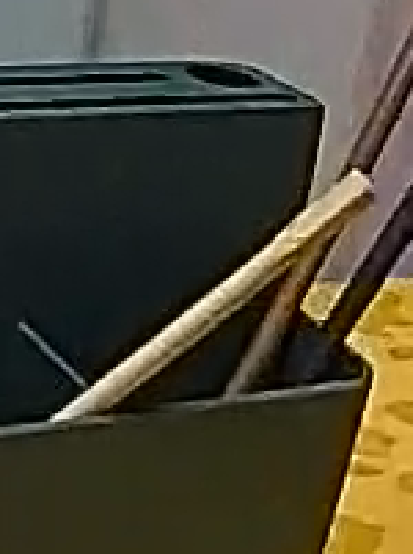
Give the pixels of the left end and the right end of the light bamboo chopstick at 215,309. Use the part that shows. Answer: 57,431 and 370,184
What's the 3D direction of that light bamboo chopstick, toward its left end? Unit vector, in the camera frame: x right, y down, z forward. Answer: [-0.78, 0.60, 0.17]
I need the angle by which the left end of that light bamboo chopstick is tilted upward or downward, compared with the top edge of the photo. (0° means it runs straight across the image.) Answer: down by 38°
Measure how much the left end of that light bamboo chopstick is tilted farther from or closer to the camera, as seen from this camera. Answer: farther by 10°
